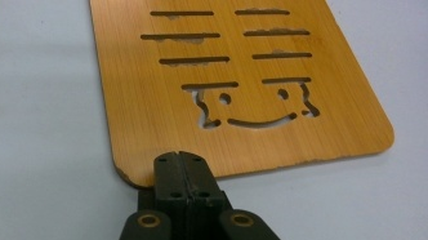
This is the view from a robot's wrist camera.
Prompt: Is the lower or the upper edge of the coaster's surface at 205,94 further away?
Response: upper

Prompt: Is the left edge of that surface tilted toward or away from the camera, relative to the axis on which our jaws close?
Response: toward

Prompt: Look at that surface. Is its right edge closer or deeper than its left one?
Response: deeper

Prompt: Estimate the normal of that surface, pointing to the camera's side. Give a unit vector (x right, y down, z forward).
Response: [0.36, -0.48, -0.80]

